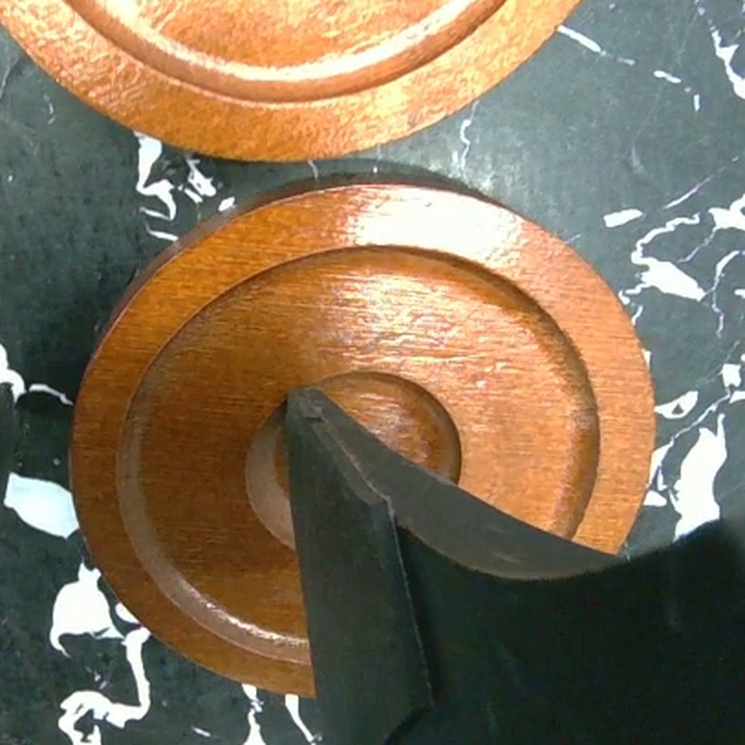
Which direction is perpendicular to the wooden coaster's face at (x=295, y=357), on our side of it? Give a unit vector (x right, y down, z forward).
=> [0.19, 0.39, -0.90]
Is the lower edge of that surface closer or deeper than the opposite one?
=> deeper
